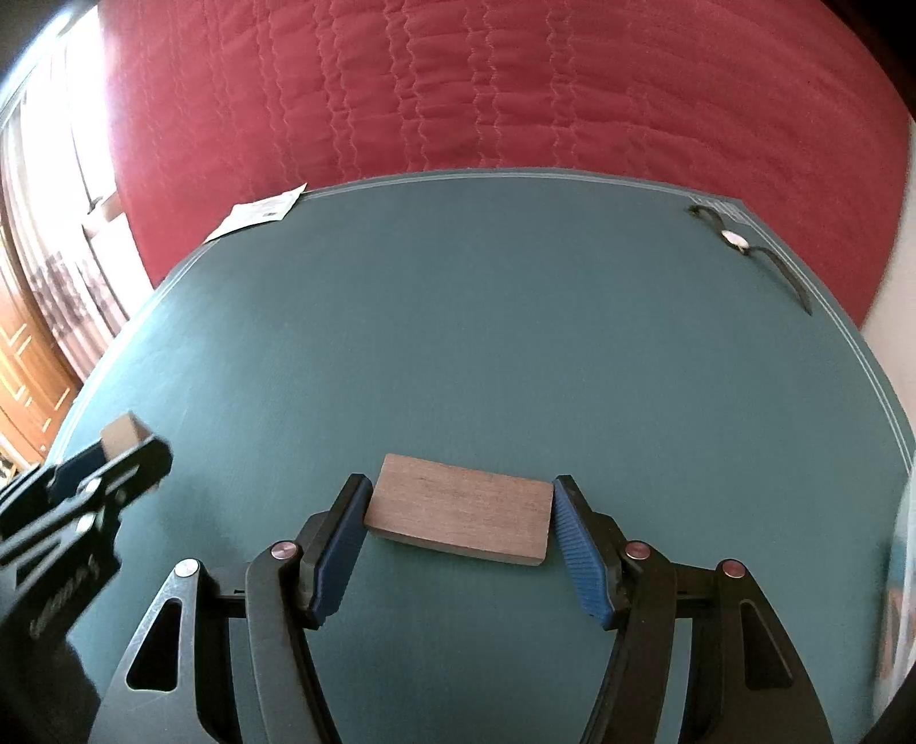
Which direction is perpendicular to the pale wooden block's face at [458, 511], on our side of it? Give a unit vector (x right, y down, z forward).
(0.02, -0.64, -0.77)
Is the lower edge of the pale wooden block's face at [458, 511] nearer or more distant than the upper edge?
Nearer
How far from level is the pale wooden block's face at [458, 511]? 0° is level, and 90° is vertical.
7°
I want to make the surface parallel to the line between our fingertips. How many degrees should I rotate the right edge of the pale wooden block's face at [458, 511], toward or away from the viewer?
Turn it toward the viewer by 1°
